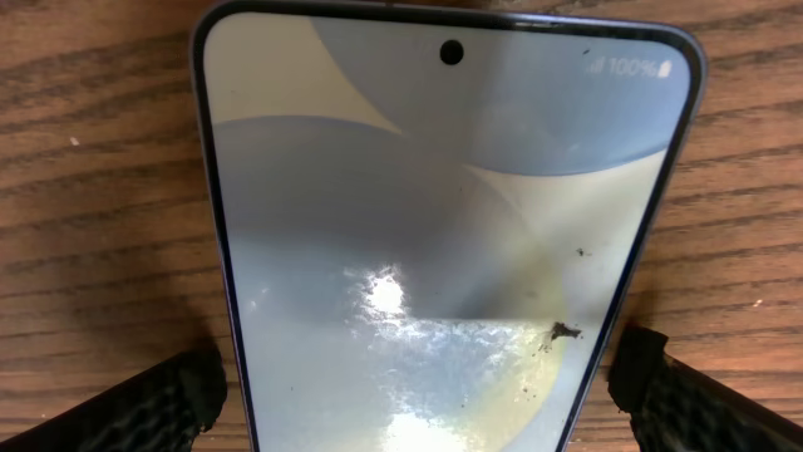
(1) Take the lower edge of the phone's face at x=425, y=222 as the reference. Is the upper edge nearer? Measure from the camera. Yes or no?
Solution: Yes
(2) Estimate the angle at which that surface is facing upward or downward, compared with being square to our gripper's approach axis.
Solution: Downward by 1 degree
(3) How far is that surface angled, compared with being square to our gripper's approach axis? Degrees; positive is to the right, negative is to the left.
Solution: 1
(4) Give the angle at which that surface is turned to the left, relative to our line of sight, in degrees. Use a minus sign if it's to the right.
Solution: -4
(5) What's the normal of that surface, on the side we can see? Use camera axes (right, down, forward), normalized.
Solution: (0.01, 0.45, -0.89)
